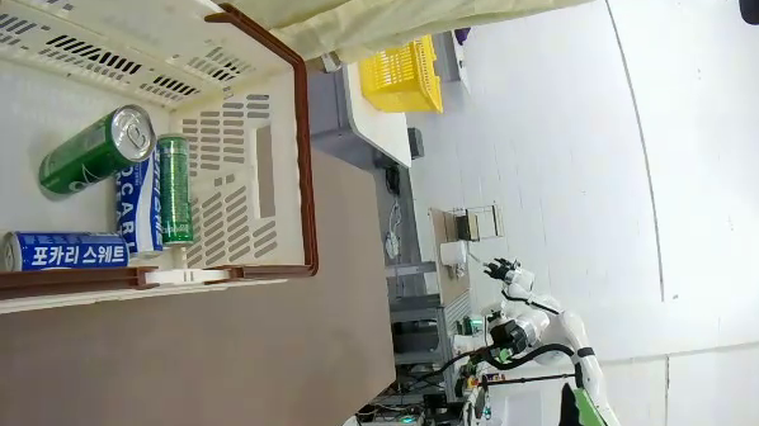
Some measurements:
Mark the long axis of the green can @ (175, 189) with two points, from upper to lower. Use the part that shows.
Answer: (174, 134) and (178, 245)
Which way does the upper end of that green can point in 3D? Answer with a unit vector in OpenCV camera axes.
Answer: x=-0.11, y=-0.98, z=0.15
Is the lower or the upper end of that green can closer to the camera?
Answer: lower
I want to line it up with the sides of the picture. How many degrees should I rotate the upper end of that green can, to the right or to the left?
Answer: turn it 2 deg right
